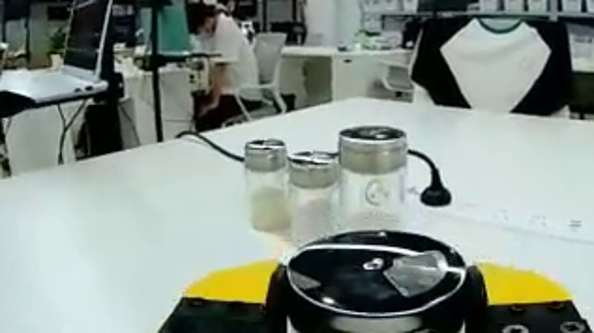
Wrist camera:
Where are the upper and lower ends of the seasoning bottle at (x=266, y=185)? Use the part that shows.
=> (x=264, y=139) and (x=270, y=231)
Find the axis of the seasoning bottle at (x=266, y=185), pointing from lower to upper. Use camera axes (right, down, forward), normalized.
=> x=-0.04, y=-0.95, z=-0.30
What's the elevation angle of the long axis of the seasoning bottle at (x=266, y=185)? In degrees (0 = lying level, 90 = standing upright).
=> 88°
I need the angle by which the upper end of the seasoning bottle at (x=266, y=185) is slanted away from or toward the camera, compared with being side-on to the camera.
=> 20° toward
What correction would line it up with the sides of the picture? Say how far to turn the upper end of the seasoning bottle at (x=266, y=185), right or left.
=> turn it 4° right
